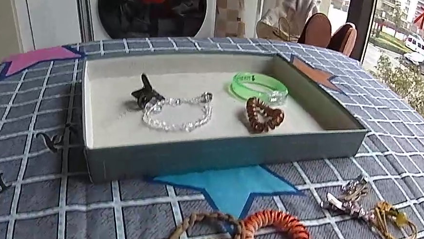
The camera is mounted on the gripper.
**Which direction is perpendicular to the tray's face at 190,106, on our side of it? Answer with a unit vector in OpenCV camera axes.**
[0.13, -0.85, -0.52]

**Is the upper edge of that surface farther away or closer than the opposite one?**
farther away

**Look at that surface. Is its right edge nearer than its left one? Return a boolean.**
false

